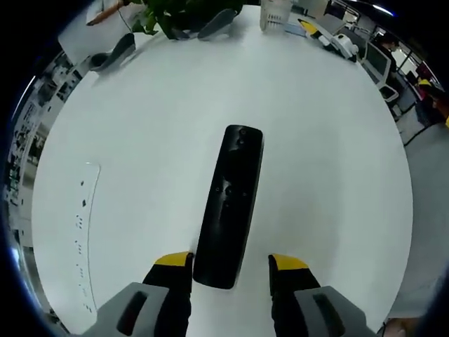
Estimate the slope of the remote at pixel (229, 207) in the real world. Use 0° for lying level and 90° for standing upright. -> 0 deg
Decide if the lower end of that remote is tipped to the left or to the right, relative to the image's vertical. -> left
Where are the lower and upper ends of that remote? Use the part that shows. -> (212, 287) and (246, 126)
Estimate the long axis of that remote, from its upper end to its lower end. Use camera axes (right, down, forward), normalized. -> [-0.21, 0.93, -0.31]
